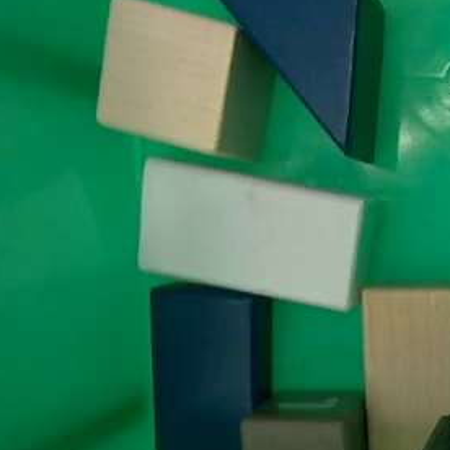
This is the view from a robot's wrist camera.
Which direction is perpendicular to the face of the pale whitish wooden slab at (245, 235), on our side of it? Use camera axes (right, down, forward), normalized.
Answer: x=-0.47, y=0.02, z=-0.88
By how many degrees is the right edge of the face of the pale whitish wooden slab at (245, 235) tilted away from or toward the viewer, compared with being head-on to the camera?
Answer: toward by 27°
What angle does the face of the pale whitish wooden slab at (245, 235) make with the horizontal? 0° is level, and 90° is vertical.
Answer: 3°
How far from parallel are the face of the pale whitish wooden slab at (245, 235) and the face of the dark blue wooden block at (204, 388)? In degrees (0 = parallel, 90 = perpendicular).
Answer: 4°
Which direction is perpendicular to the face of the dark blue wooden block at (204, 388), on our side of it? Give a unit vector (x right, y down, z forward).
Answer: x=-0.42, y=-0.01, z=-0.91
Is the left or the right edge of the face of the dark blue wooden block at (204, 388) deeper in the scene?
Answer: left
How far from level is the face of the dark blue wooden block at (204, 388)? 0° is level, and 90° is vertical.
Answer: 2°
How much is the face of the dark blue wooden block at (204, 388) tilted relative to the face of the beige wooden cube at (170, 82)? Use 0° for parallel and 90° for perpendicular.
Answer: 3°
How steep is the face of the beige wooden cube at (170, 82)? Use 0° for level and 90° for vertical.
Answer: 4°
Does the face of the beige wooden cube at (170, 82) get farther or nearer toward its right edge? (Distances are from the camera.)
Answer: nearer
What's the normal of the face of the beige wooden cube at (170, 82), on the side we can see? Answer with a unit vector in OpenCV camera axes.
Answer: x=-0.47, y=-0.01, z=-0.88
